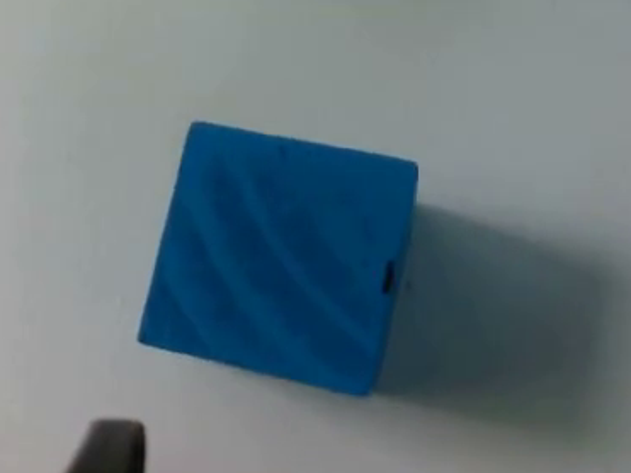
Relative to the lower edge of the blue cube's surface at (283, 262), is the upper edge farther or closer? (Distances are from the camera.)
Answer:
Farther
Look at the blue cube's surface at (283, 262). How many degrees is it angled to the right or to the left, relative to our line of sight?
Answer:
6 deg left
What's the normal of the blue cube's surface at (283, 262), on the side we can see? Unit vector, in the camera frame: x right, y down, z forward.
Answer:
(-0.08, -0.21, -0.98)
